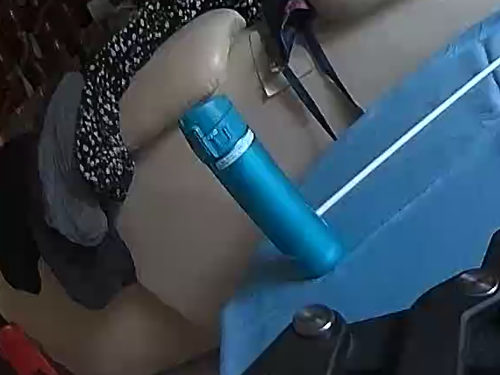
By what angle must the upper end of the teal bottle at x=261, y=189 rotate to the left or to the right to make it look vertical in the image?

Turn it right by 39 deg

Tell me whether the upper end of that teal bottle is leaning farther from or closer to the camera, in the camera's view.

Closer

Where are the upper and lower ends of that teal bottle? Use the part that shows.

x=197, y=101 and x=332, y=270

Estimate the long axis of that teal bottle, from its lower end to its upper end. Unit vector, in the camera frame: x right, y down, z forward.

[-0.61, -0.71, -0.36]

